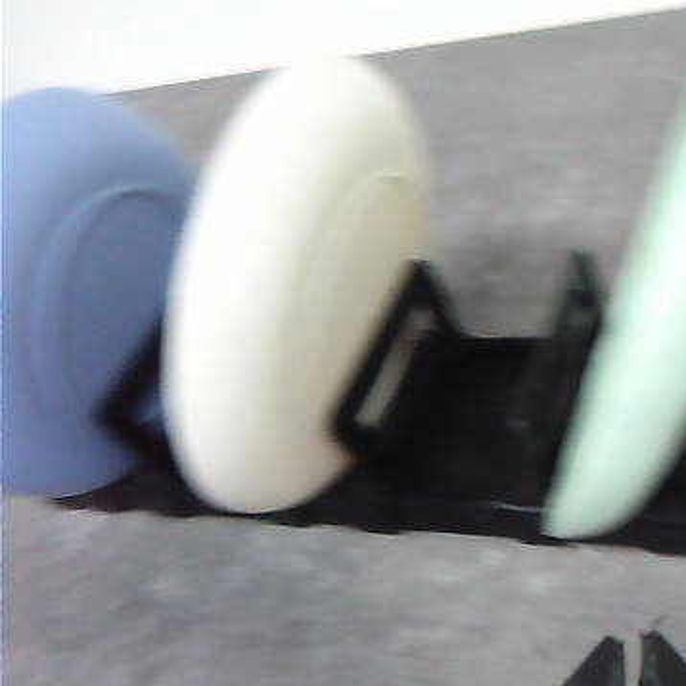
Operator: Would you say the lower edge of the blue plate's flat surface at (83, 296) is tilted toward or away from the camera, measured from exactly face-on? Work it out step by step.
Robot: Normal (right, down, forward): x=0.91, y=0.26, z=-0.33
Result: away
